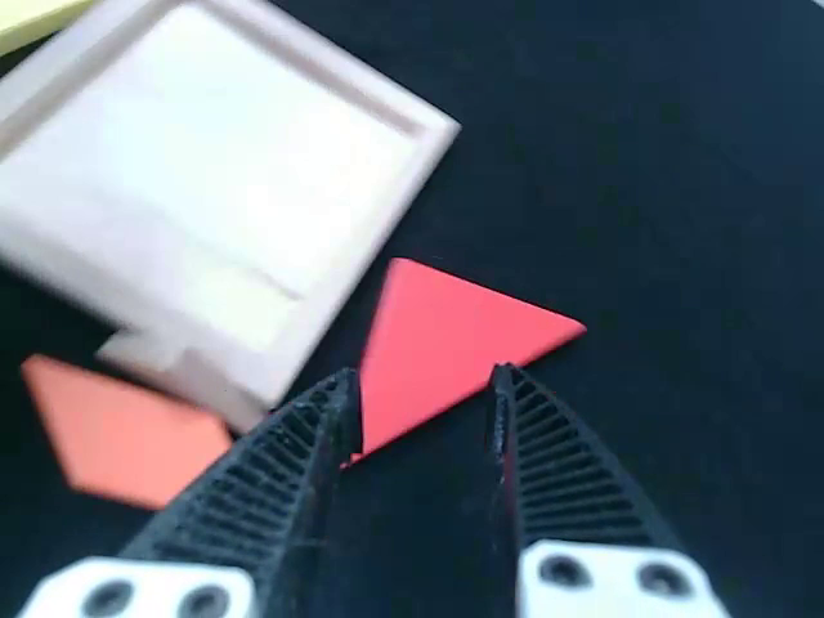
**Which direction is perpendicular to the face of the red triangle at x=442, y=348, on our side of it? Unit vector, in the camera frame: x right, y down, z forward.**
[0.24, -0.33, -0.91]

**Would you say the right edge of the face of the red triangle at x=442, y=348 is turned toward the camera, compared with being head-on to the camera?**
No.

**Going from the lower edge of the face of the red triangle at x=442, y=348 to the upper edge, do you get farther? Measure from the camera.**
Yes.

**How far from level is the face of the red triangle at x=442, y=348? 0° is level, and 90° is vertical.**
3 degrees.

